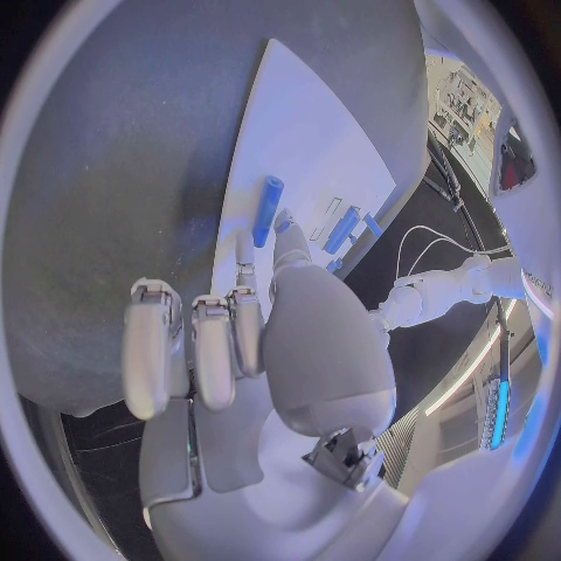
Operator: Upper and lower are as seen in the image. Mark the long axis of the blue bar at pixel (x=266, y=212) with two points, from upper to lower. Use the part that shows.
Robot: (x=276, y=178) and (x=255, y=246)
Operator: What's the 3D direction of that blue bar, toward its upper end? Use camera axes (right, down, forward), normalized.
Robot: [0.37, -0.60, -0.71]
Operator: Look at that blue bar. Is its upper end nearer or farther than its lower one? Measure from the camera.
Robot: nearer
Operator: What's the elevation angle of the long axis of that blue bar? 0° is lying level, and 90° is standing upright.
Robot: 2 degrees
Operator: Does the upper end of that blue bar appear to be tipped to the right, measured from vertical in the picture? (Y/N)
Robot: Y
